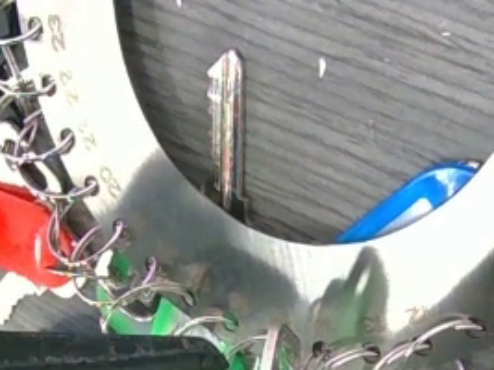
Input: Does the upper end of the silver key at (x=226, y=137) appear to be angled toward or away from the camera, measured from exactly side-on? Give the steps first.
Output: Ends: upper (x=224, y=50); lower (x=228, y=219)
Axis, lower to upper (right, down, forward): x=-0.01, y=-0.98, z=-0.21
Result: toward the camera
